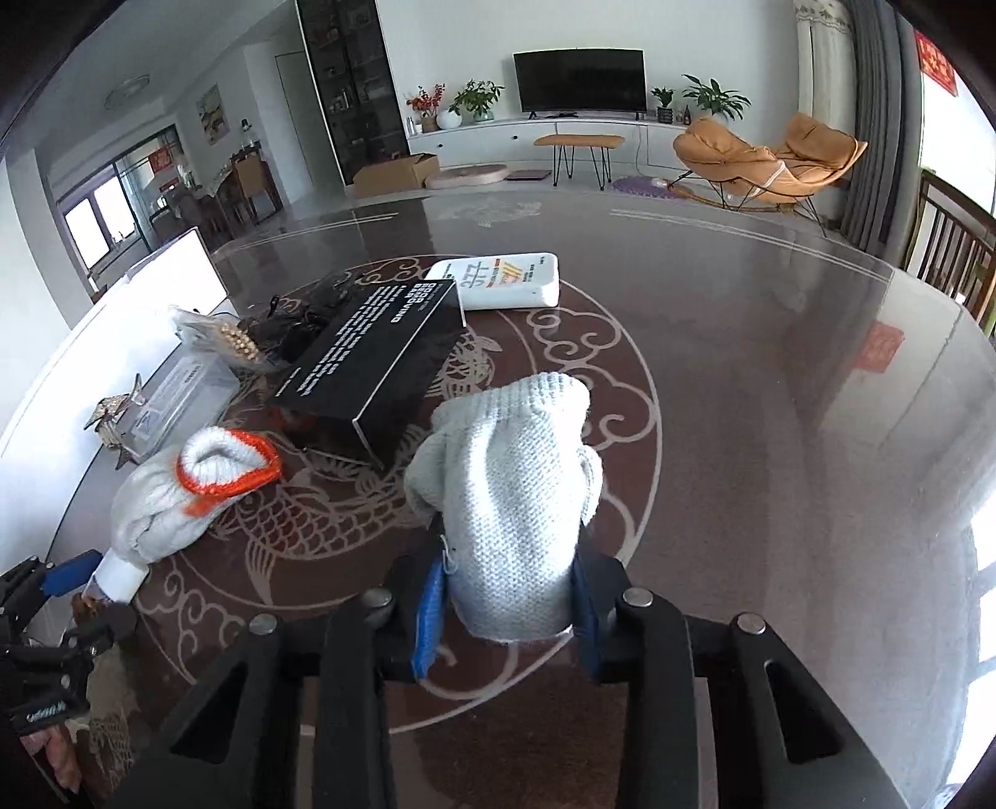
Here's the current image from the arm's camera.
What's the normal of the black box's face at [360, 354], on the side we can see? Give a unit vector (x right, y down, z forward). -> (-0.14, -0.68, -0.72)
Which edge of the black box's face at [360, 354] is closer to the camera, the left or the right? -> right
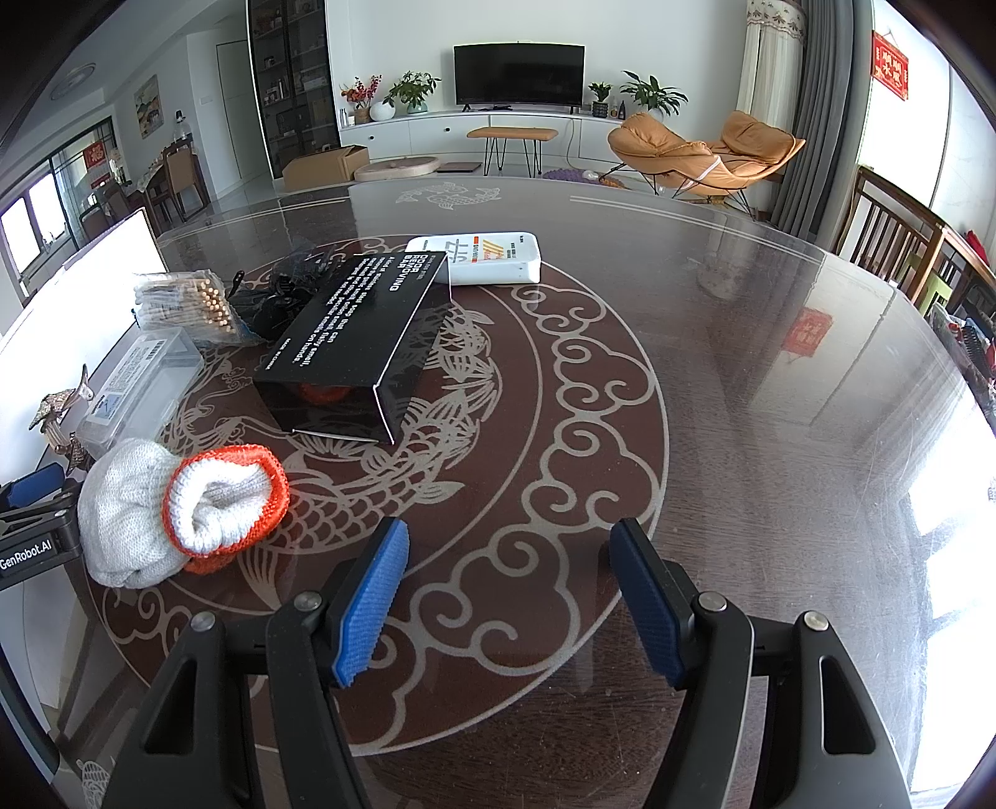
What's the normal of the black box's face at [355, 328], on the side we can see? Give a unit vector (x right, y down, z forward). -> (-0.01, -0.67, -0.75)
